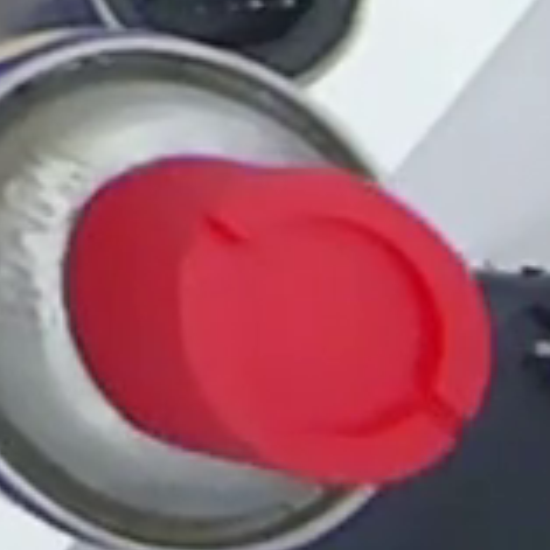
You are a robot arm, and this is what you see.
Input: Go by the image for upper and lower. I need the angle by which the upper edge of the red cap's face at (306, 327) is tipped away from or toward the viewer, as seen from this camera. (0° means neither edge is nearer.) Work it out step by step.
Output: Normal (right, down, forward): (0.48, 0.05, -0.87)
Result: toward by 5 deg
